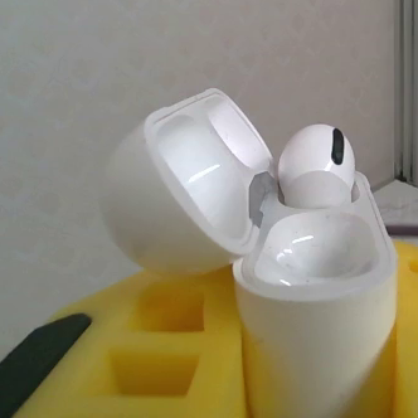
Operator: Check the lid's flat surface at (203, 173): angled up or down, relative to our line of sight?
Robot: up
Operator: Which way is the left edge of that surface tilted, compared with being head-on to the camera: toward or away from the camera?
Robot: toward
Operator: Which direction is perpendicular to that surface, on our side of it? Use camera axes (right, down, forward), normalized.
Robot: [0.62, -0.58, -0.53]
